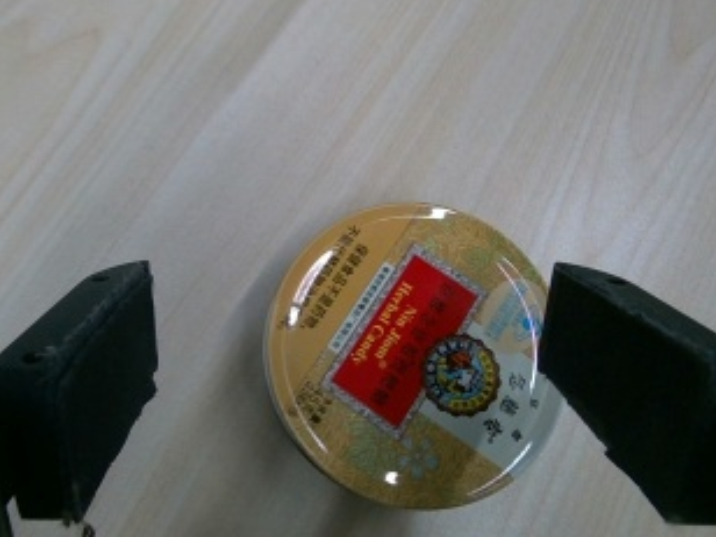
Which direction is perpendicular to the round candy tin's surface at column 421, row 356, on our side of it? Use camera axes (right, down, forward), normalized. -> x=0.15, y=-0.24, z=-0.96
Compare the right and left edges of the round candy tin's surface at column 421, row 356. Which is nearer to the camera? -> the left edge
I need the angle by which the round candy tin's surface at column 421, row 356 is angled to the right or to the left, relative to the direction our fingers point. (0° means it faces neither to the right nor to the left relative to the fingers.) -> 3 deg to the right
